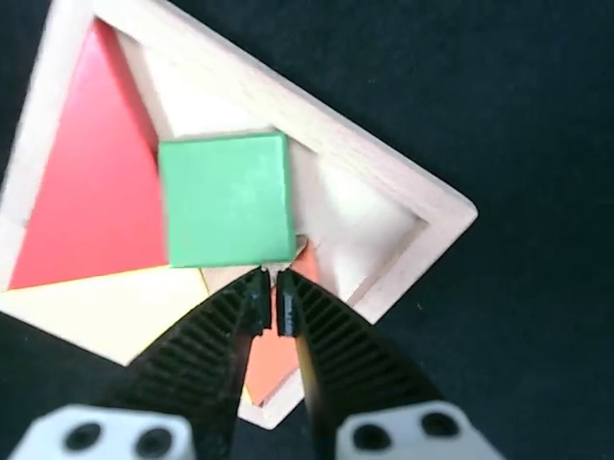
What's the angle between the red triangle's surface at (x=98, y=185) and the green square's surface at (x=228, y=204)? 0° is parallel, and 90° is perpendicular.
9°
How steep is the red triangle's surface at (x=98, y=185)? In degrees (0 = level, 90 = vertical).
1°
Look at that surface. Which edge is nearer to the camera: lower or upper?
Upper
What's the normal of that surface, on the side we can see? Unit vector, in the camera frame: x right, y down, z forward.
[-0.07, 0.45, -0.89]
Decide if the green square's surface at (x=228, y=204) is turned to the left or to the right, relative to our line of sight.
Left
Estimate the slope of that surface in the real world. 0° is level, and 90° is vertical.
8°
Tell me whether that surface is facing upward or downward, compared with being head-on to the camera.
Down
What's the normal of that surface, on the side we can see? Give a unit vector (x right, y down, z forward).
[-0.10, 0.31, -0.95]
